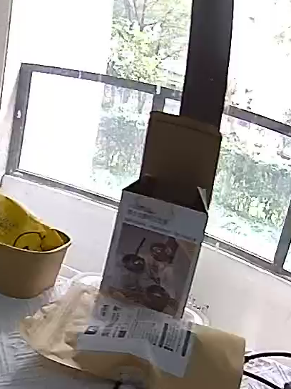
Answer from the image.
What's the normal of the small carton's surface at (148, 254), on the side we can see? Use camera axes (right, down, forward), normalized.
(-0.12, -0.04, -0.99)
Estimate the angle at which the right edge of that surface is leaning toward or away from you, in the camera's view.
7 degrees toward
